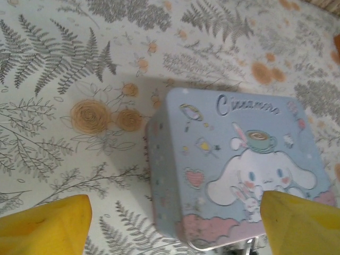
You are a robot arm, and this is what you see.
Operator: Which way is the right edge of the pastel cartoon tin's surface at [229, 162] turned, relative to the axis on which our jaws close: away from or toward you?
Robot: Away.
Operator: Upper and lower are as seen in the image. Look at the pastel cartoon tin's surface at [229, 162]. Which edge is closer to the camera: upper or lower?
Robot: Lower.
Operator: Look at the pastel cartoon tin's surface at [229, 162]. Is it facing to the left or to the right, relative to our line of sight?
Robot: Right.
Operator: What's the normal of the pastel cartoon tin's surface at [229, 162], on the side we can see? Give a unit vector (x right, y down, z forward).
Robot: [0.36, -0.34, -0.87]
